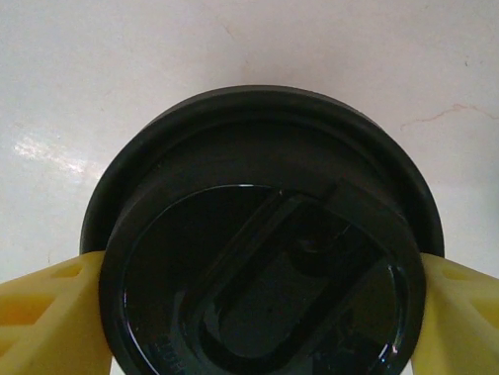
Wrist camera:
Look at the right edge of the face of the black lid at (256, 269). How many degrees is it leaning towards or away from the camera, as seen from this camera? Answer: 2 degrees towards
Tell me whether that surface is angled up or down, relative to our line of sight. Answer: Down
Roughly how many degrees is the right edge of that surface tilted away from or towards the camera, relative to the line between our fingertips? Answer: 1 degree towards
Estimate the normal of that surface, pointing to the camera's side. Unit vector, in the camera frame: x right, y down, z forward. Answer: (-0.05, 0.31, -0.95)
